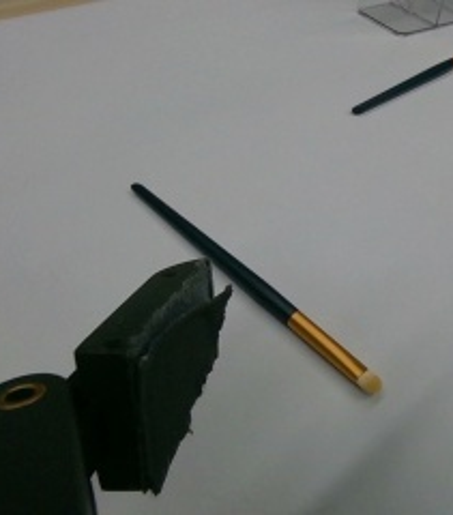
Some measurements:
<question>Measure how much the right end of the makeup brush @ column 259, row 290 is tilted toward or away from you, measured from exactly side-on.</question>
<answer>33 degrees toward</answer>
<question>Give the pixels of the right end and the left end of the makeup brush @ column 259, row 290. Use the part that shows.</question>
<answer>column 378, row 390 and column 134, row 183</answer>
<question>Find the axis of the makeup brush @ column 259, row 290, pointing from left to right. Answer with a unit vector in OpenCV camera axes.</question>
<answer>x=0.62, y=0.54, z=-0.57</answer>
